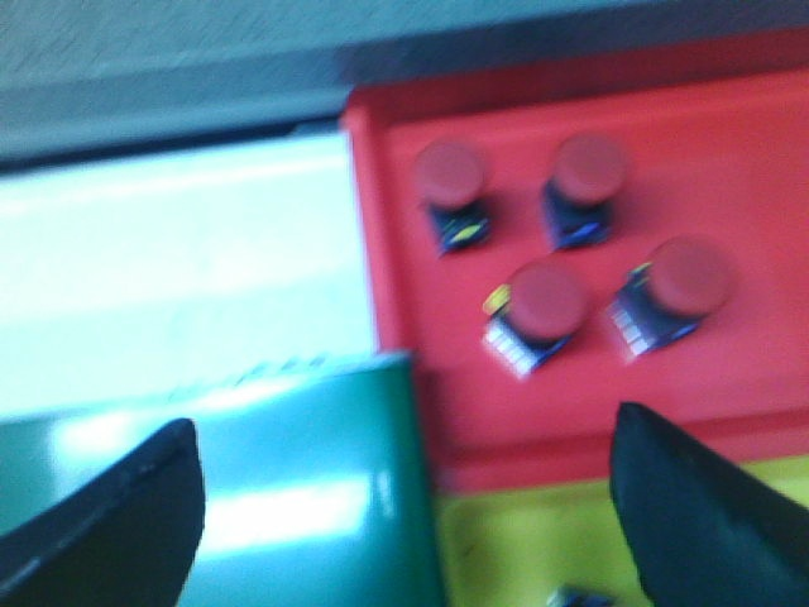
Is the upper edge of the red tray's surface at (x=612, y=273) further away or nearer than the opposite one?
Further away
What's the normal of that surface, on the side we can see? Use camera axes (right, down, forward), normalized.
x=-0.06, y=-0.30, z=-0.95
